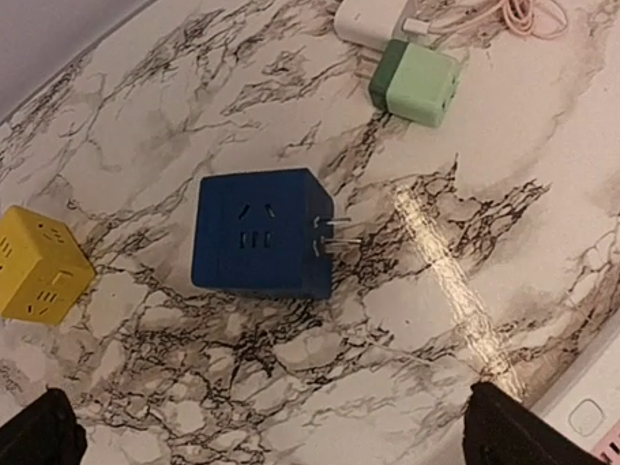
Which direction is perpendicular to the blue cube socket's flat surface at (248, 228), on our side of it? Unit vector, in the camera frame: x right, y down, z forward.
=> [-0.28, -0.21, -0.94]
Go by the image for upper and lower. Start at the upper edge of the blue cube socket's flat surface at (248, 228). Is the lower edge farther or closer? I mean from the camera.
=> Closer
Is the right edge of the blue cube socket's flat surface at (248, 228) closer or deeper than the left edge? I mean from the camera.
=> Closer
